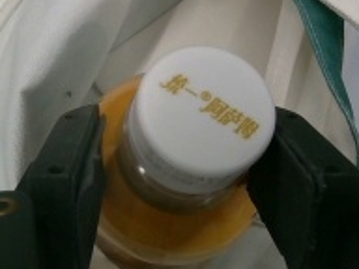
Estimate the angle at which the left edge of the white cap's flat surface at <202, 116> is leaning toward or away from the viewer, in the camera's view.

Toward by 15 deg

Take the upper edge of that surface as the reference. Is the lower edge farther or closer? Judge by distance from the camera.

Closer

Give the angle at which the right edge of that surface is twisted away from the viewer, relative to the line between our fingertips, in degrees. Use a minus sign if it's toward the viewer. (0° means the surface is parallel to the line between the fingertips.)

5

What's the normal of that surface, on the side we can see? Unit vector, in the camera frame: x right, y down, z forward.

x=0.19, y=-0.27, z=-0.94

